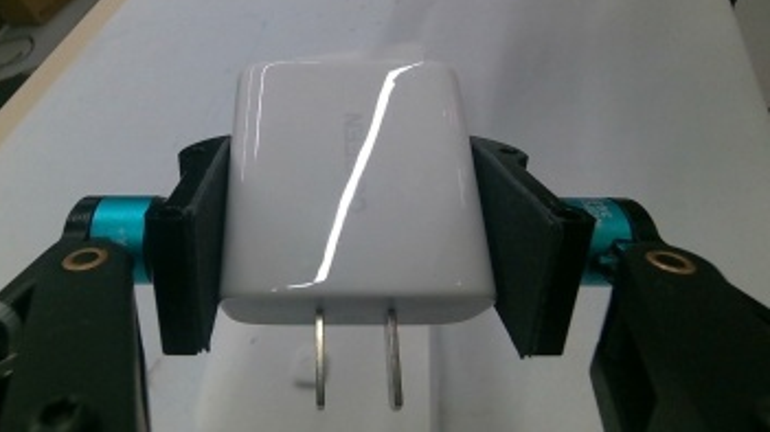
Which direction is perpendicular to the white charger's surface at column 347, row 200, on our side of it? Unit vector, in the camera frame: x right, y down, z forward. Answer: x=0.09, y=-0.34, z=-0.94
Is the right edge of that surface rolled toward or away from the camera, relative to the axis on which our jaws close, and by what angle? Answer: 3° toward
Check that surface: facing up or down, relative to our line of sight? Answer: up
